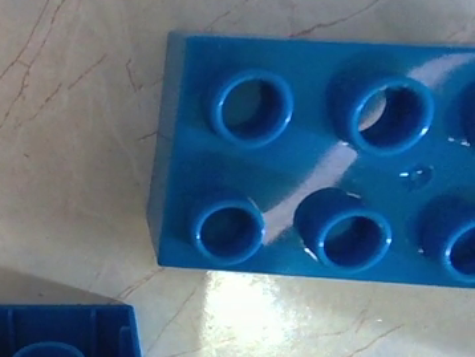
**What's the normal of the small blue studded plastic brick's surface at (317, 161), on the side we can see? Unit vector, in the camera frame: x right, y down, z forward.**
x=0.23, y=0.22, z=-0.95

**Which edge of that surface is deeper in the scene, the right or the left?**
right

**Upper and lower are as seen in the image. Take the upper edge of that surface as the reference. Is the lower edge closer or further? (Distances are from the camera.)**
further

